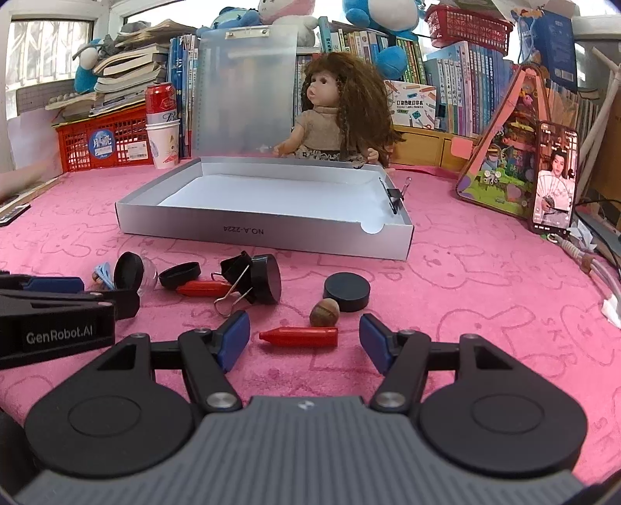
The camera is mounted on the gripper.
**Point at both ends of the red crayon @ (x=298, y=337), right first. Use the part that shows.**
(x=337, y=337) and (x=259, y=336)

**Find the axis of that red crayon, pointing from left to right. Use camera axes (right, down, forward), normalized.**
x=1.00, y=0.01, z=0.07

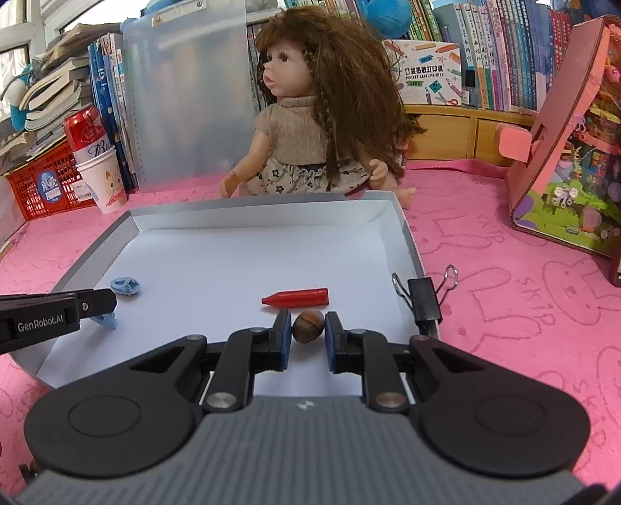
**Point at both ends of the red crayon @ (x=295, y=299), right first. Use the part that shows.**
(x=328, y=296) and (x=261, y=302)

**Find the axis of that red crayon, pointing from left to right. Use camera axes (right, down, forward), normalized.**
x=0.99, y=-0.11, z=-0.09

